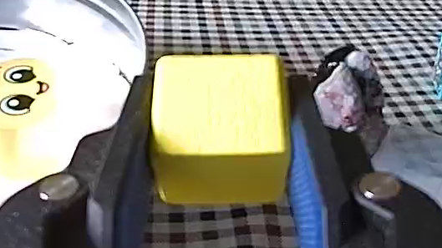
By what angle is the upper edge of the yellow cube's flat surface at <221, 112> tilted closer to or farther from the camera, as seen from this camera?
26 degrees farther from the camera
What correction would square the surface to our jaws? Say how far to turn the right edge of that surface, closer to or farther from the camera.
turn it 3 degrees farther from the camera
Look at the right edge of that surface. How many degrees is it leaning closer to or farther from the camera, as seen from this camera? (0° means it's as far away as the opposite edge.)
2 degrees closer to the camera
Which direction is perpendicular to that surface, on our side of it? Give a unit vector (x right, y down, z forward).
[-0.03, -0.42, -0.91]
